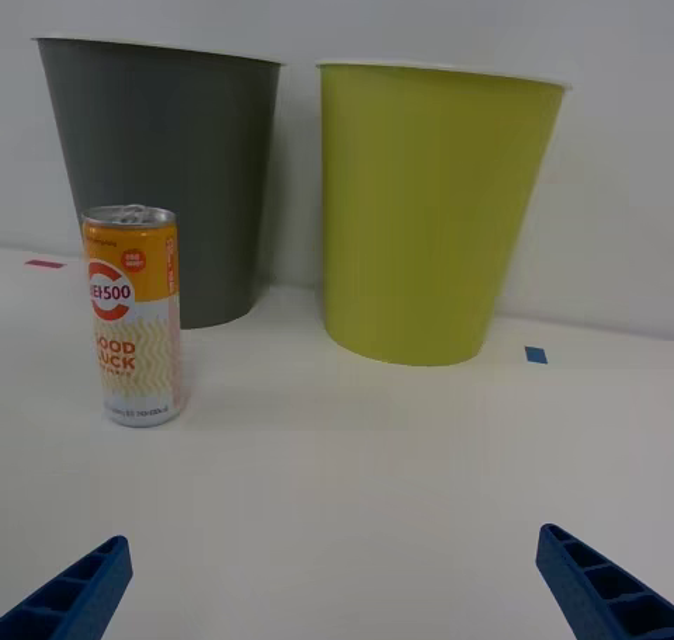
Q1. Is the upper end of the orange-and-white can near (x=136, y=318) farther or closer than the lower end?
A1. closer

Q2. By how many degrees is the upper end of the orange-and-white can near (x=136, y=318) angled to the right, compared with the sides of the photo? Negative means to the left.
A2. -4

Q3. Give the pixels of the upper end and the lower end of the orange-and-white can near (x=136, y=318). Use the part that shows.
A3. (x=129, y=205) and (x=144, y=427)

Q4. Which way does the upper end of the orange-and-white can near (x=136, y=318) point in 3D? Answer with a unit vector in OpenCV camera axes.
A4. (0.10, -0.93, -0.35)

